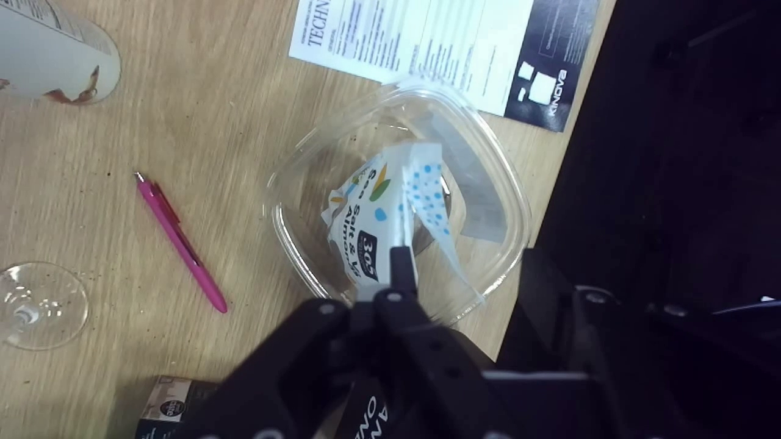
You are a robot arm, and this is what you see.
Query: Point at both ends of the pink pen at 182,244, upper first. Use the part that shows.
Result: 137,170 and 224,313
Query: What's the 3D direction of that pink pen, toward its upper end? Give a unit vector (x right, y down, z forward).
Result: [-0.40, -0.88, -0.28]
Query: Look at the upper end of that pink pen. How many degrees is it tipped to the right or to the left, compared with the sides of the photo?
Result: To the left by 32°.
